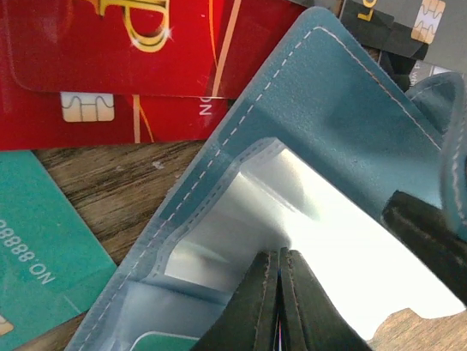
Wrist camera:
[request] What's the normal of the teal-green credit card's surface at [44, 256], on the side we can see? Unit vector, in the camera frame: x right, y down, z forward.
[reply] x=0.33, y=0.44, z=-0.83
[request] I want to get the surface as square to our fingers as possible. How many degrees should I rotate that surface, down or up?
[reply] 0 degrees
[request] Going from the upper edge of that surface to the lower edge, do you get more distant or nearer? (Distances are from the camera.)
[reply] more distant
